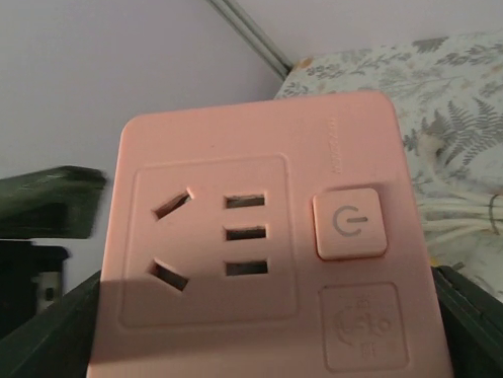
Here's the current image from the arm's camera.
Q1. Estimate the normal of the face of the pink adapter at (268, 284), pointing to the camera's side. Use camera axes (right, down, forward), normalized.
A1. x=-0.13, y=-0.31, z=-0.94

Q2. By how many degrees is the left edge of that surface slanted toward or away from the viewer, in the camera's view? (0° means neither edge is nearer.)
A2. 6 degrees away.

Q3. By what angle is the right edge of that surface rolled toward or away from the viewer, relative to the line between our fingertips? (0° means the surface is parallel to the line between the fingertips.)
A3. 4 degrees toward.

